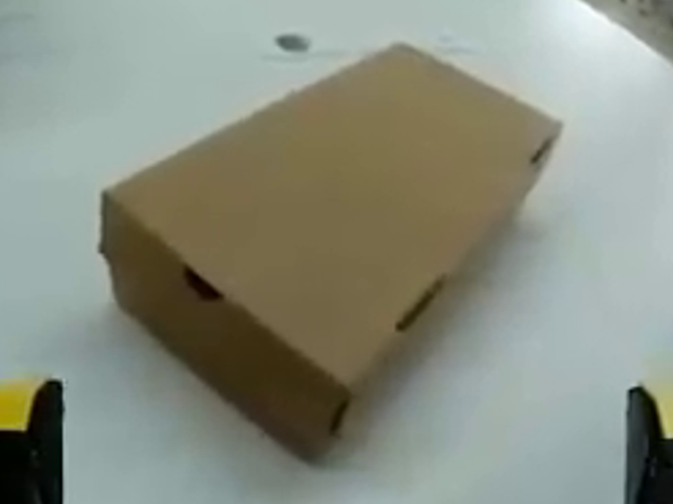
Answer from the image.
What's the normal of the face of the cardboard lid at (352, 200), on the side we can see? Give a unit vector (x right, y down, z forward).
[0.19, -0.68, -0.71]
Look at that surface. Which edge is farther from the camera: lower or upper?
Upper
